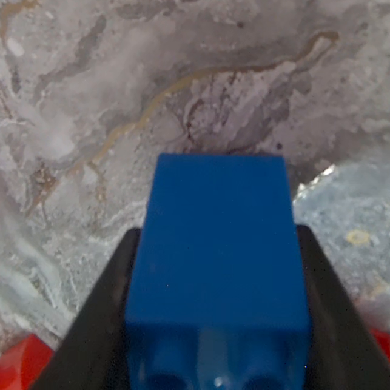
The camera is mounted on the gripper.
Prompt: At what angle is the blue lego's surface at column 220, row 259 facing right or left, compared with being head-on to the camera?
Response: 0 degrees

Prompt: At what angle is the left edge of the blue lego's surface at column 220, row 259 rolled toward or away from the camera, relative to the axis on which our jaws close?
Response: 0 degrees

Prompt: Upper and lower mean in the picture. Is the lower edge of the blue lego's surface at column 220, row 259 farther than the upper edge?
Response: no

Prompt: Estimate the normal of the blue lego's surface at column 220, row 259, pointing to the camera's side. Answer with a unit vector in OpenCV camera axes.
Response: [-0.03, -0.68, -0.73]

